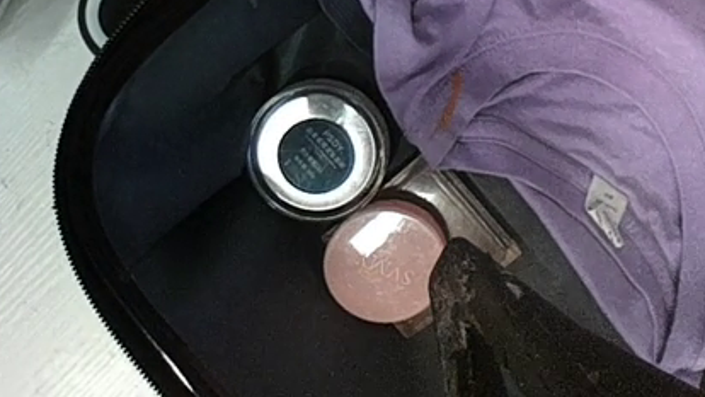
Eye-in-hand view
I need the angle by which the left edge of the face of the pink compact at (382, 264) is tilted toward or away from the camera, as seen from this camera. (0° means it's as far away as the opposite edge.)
5 deg away
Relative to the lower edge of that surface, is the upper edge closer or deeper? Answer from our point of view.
Closer
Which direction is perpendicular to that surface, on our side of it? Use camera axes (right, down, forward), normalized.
(-0.13, 0.17, -0.98)
